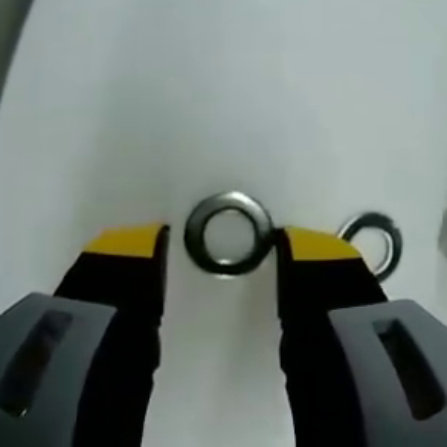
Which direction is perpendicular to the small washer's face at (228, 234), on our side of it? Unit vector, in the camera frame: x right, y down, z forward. x=0.03, y=0.07, z=-1.00
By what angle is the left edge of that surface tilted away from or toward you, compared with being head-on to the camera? 3 degrees toward
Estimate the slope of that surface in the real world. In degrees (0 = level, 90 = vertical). 0 degrees
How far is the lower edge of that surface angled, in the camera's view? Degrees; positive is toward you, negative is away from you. -6
